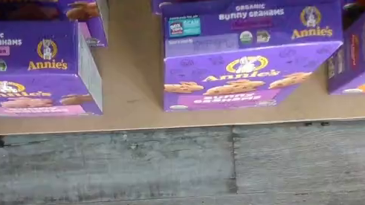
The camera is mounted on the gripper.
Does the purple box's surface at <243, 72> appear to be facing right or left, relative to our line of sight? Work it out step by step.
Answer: Normal (right, down, forward): [0.08, 0.96, -0.25]
Result: Right.
